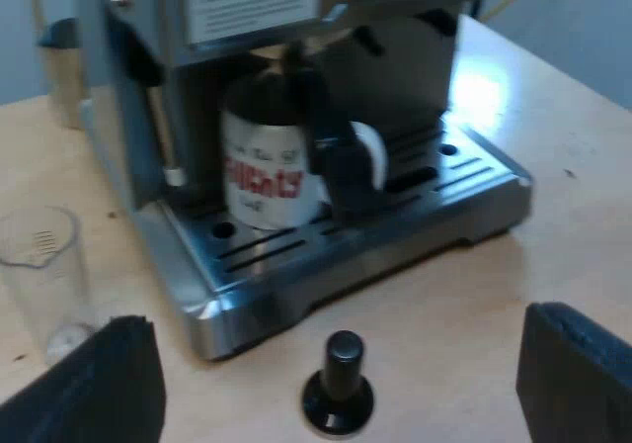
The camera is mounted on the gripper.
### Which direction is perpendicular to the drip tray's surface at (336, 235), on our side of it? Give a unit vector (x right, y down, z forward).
[0.06, -0.72, -0.69]

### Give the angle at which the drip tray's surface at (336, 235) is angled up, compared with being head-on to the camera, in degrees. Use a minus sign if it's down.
45

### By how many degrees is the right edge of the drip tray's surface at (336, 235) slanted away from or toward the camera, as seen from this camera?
7° away

